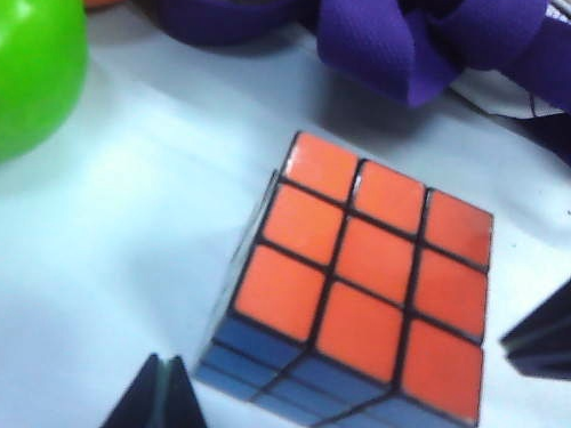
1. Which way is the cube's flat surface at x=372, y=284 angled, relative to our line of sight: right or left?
Right.
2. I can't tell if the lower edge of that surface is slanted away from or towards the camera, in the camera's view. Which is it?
Towards.
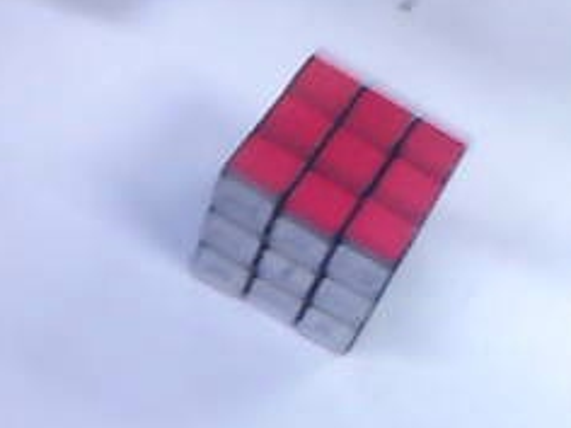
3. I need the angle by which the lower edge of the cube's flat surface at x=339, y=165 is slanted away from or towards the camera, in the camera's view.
Towards by 32 degrees.
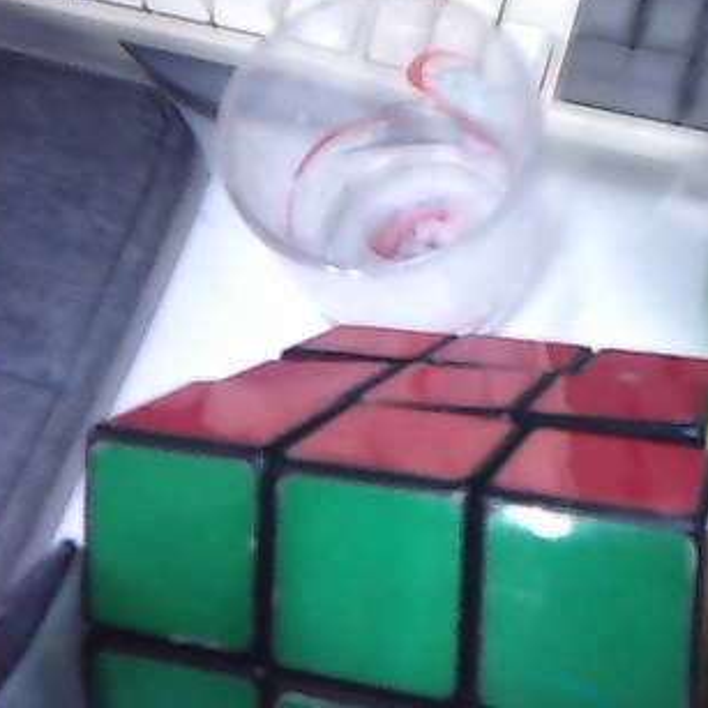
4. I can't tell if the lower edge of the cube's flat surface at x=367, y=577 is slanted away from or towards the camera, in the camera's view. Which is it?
Away.
